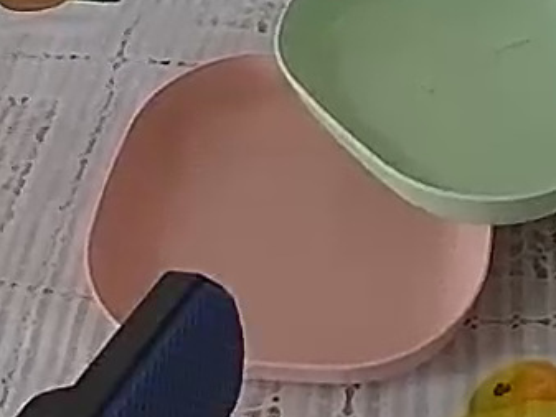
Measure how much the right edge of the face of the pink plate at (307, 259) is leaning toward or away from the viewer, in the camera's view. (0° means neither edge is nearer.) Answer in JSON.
{"direction": "toward", "degrees": 13}
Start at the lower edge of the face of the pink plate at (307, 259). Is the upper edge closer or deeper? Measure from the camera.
Deeper
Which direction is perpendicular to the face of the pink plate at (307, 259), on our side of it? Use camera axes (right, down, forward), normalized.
x=-0.20, y=-0.62, z=-0.76
